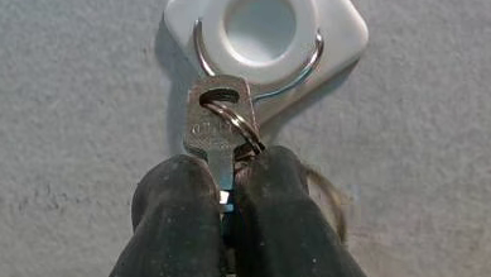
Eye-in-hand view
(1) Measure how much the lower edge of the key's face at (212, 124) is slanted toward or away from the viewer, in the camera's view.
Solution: 42 degrees toward
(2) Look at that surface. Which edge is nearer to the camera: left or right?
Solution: Right
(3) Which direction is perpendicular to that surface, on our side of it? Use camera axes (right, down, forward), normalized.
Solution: (-0.12, -0.64, -0.76)
